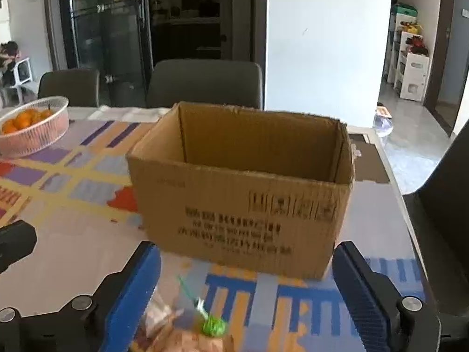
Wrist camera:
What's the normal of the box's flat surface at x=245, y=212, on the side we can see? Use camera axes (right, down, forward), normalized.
x=-0.27, y=0.59, z=-0.76
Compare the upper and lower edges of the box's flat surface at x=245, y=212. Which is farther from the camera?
The lower edge
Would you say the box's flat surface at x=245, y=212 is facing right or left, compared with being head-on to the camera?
Left
